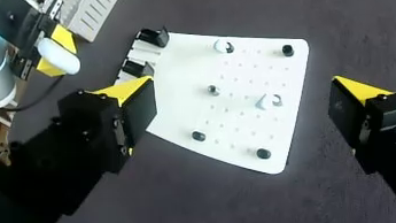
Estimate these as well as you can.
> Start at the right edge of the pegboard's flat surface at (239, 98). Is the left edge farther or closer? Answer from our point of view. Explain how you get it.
Normal (right, down, forward): (-0.52, -0.26, -0.81)
Result: Farther
